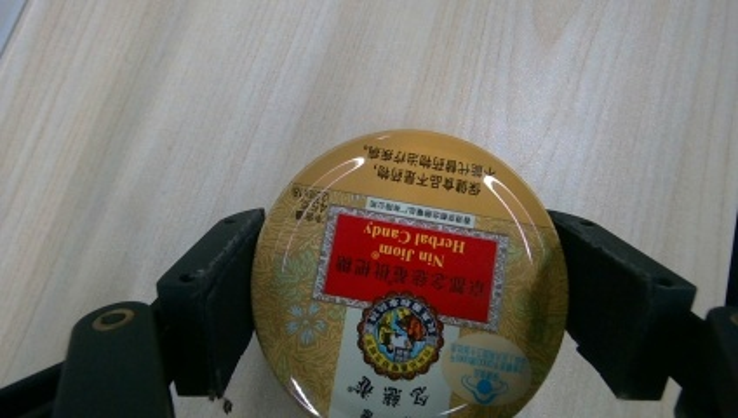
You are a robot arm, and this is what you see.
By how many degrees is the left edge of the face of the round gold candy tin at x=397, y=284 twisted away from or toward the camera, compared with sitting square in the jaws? 0 degrees
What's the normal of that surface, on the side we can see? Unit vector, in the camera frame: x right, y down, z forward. x=0.00, y=-0.13, z=-0.99
